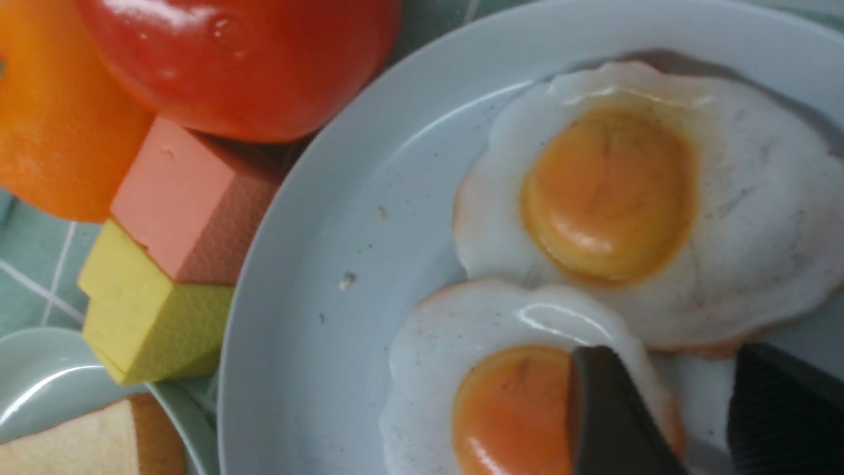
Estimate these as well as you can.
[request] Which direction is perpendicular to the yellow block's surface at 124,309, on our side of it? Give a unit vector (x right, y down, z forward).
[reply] x=-0.47, y=-0.09, z=-0.88
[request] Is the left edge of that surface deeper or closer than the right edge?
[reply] Deeper
